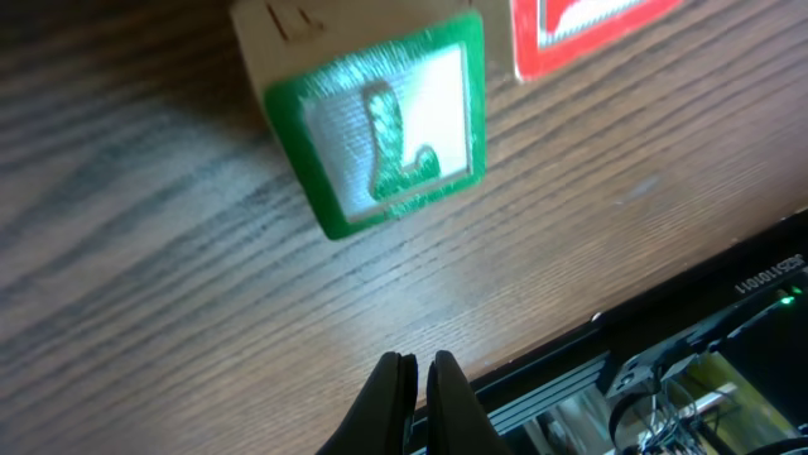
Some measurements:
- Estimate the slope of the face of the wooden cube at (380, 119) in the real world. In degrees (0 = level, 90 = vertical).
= 1 deg
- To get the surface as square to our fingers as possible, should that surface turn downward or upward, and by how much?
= Turn it 19 deg up
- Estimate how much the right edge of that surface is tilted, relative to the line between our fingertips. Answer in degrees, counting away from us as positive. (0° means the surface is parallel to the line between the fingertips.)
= 22
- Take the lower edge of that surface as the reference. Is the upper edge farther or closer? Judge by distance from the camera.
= Closer
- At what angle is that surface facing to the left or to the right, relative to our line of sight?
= 22 deg right
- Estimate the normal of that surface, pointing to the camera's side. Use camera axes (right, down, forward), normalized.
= [0.37, 0.66, -0.66]
